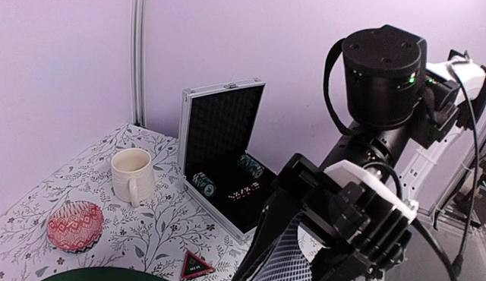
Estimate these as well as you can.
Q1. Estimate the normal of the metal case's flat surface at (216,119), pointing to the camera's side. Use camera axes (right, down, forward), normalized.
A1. (0.67, 0.55, -0.50)

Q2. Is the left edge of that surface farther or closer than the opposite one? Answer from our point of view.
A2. Closer.

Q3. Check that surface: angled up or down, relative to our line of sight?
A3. Down.

